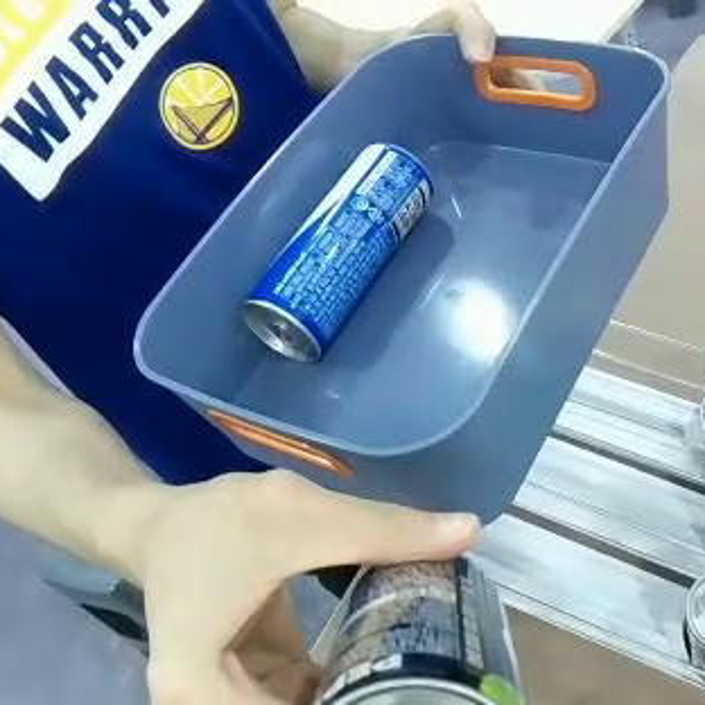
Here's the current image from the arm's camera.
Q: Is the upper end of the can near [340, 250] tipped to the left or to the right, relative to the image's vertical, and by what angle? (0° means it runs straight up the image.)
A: right by 34°
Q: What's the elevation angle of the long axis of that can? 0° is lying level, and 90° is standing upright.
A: 1°
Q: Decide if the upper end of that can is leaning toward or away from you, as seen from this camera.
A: away
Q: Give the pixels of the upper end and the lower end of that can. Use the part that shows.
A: [408, 152] and [274, 350]
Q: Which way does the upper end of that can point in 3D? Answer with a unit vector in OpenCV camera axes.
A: x=0.49, y=-0.81, z=0.34
